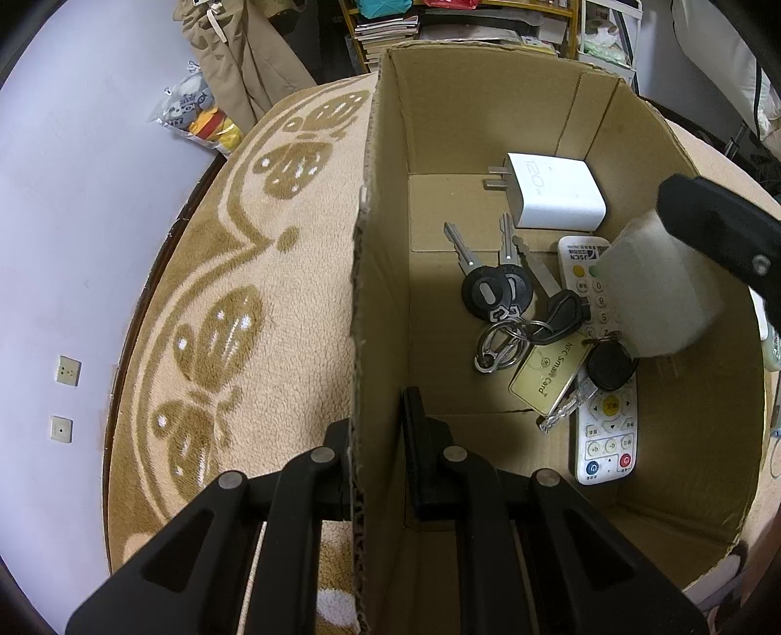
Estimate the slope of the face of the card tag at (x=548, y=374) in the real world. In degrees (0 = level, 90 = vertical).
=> 14 deg.
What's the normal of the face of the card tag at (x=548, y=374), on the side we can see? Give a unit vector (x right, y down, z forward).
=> [-0.44, -0.20, -0.88]
